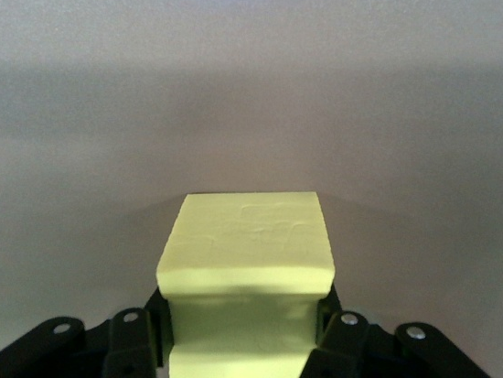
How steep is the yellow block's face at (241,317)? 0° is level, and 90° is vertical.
3°
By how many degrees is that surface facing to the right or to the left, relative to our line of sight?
3° to the left
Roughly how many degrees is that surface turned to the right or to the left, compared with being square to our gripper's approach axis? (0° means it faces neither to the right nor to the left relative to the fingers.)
1° to the right
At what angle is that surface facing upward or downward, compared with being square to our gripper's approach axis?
13° downward
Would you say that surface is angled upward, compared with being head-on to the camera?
no
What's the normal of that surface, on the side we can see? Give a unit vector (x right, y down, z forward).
x=-0.03, y=0.38, z=-0.92
